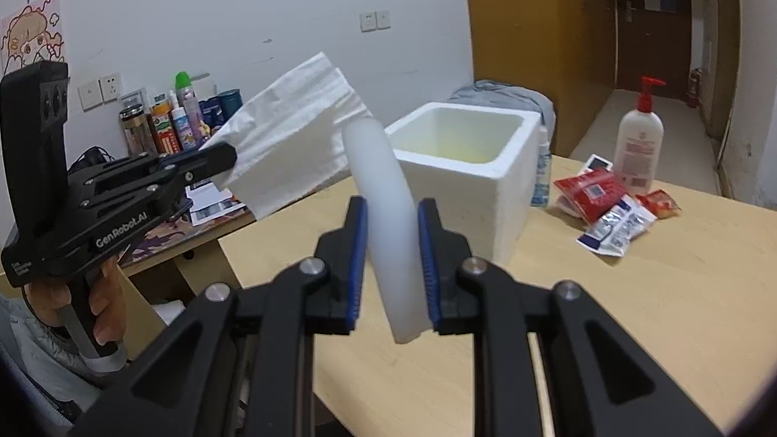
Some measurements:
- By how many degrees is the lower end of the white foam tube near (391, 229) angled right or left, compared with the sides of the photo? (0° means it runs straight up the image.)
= right by 12°
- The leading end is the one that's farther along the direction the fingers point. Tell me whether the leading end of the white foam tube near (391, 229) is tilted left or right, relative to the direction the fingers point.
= left
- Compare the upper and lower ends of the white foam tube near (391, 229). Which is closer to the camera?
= the lower end
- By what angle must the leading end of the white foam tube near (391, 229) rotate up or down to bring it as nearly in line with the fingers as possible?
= turn it down by 34°
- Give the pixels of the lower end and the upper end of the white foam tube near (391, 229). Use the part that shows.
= (416, 340) and (367, 116)
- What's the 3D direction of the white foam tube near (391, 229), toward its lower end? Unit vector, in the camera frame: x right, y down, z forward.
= [0.19, 0.89, -0.41]
